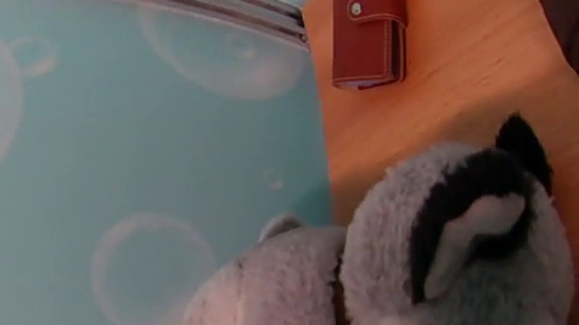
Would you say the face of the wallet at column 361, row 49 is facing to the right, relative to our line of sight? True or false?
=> false
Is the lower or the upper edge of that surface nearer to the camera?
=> the lower edge
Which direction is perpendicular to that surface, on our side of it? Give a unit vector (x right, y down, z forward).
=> x=-0.87, y=-0.12, z=-0.47
